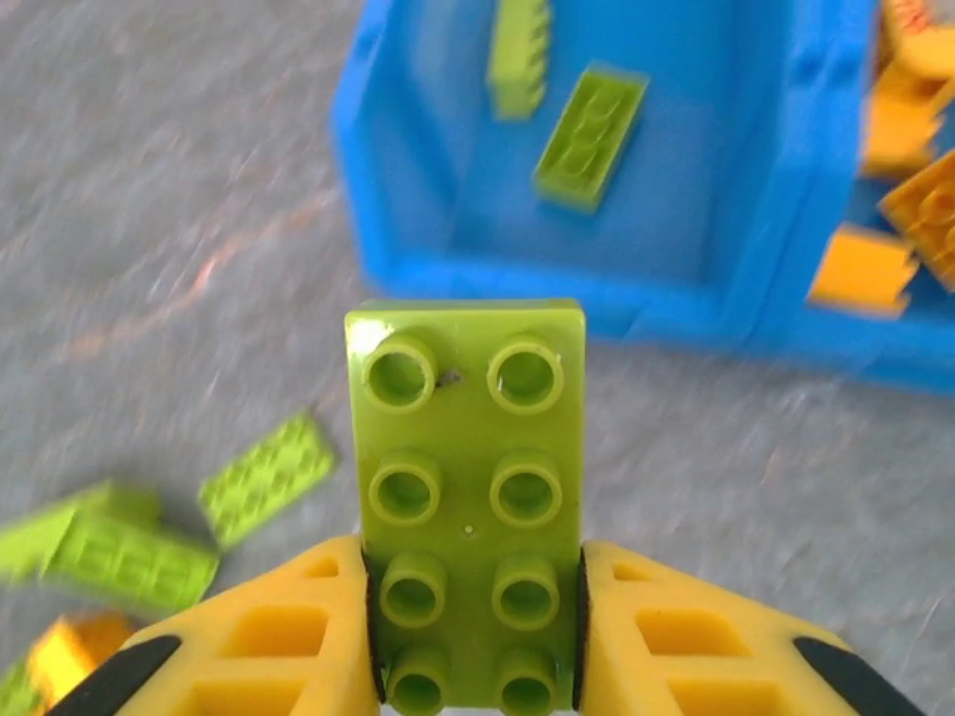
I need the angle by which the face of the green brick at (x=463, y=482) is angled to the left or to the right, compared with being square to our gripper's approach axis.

3 degrees to the left.

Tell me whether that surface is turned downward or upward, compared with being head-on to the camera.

Downward.

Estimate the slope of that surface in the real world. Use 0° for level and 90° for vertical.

25 degrees.

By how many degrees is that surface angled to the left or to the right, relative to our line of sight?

6 degrees to the left.

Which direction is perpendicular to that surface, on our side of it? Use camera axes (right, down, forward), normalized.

x=-0.07, y=0.17, z=-0.98

